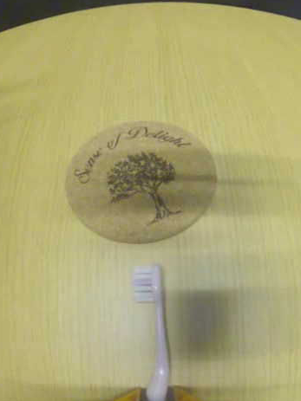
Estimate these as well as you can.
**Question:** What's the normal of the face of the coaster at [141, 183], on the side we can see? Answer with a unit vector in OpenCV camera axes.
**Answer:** x=-0.04, y=-0.40, z=-0.91

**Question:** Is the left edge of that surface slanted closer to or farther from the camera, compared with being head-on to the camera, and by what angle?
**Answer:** 5° farther from the camera

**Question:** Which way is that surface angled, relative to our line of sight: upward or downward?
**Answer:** upward

